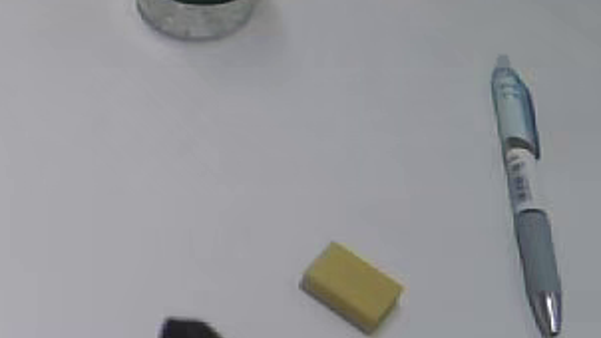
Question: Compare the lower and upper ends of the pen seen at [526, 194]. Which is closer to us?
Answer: the lower end

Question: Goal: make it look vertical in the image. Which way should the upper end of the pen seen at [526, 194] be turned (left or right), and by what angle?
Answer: turn it right by 9°

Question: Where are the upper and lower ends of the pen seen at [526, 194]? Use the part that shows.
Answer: [504, 56] and [550, 337]

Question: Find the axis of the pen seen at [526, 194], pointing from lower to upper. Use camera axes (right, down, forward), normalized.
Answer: x=0.02, y=-0.77, z=0.63

